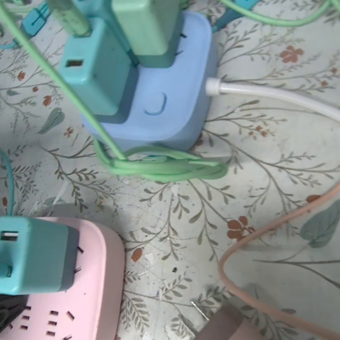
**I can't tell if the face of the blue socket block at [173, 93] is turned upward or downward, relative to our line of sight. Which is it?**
up

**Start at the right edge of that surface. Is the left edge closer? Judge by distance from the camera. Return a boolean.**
false

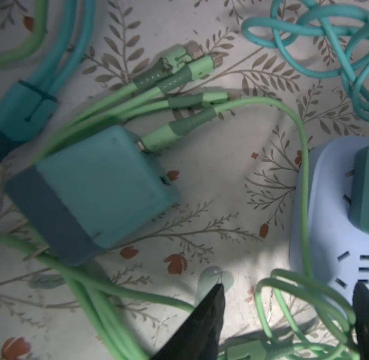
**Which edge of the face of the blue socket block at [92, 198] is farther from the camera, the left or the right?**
left

